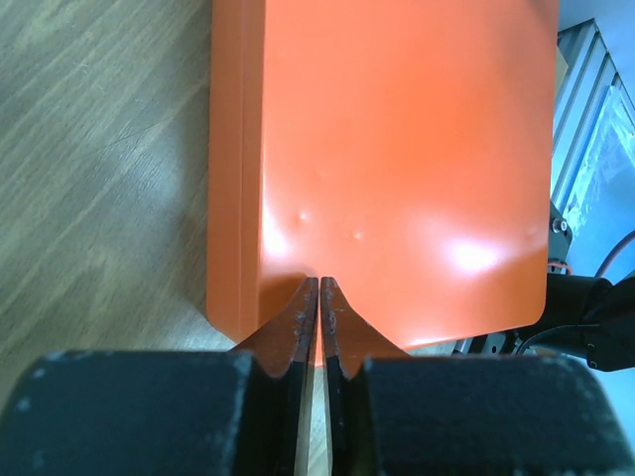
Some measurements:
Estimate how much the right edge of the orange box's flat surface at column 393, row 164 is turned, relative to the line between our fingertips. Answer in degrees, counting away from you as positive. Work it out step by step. Normal (right, down, forward): x=0.51, y=0.03, z=-0.86
Line between the fingertips: x=1.00, y=-0.01, z=-0.01
Result: 31
